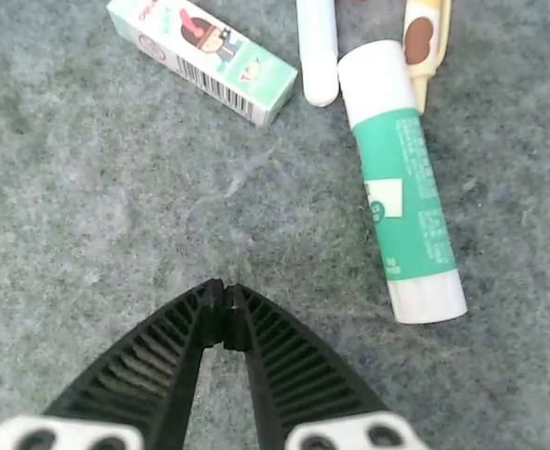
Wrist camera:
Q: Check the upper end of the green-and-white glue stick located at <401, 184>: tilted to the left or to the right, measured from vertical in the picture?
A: to the left
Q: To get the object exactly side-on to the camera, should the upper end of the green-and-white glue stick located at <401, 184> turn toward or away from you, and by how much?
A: turn it 6° toward me
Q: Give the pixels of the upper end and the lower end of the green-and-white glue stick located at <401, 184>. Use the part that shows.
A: <364, 45> and <438, 321>
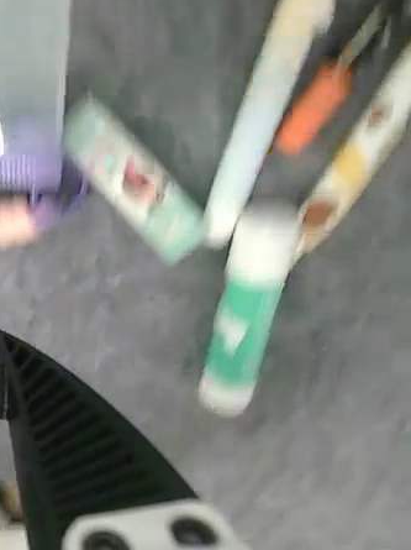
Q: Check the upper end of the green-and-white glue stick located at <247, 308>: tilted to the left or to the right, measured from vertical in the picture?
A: to the right
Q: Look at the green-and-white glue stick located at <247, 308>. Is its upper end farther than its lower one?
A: nope
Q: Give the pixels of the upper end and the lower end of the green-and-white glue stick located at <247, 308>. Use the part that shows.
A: <273, 203> and <221, 414>
